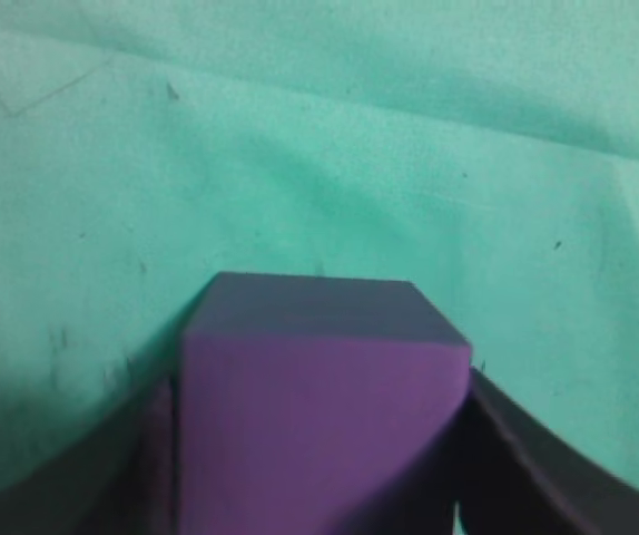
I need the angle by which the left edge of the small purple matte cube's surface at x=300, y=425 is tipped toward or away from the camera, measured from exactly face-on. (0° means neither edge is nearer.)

1° toward the camera

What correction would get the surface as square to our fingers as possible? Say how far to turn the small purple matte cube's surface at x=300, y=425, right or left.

turn it 1° left

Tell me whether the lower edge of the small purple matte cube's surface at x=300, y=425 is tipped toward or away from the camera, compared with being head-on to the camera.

away from the camera

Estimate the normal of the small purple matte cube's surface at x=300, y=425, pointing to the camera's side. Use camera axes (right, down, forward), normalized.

x=0.05, y=0.16, z=-0.99

